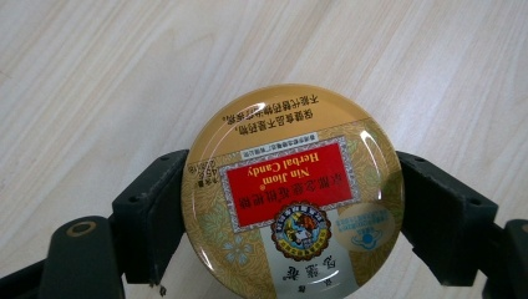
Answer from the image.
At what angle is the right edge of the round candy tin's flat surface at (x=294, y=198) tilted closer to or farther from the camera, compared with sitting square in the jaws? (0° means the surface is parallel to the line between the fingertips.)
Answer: 0 degrees
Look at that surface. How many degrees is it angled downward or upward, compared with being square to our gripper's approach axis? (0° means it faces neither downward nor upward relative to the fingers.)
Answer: up by 20 degrees
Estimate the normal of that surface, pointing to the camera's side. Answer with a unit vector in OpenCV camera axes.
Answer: (0.00, -0.05, -1.00)
